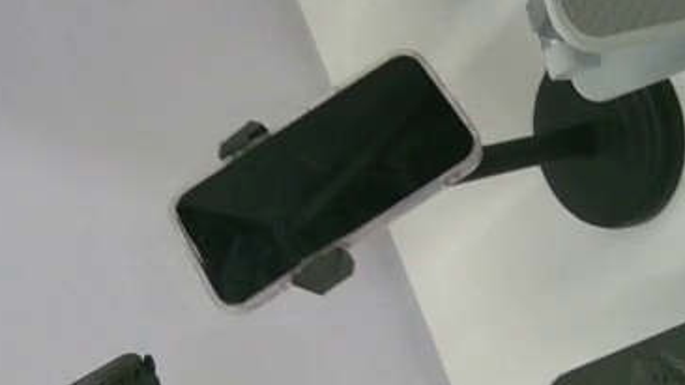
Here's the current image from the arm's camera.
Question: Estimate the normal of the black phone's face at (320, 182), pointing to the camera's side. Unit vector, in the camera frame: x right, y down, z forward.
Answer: [-0.23, -0.34, -0.91]

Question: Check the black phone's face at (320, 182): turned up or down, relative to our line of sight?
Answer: up

